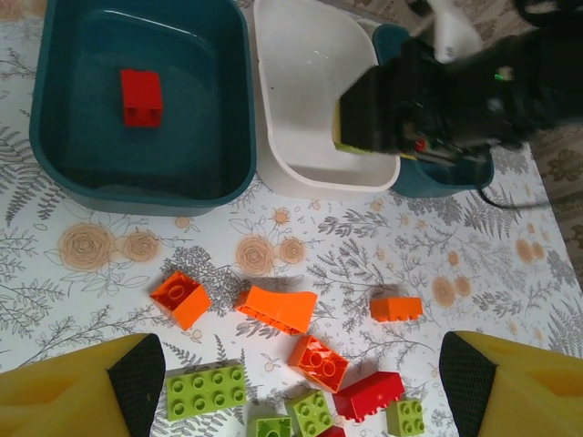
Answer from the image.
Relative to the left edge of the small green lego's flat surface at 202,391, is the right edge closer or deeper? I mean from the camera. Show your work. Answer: Normal (right, down, forward): x=0.44, y=-0.36, z=-0.83
Result: deeper
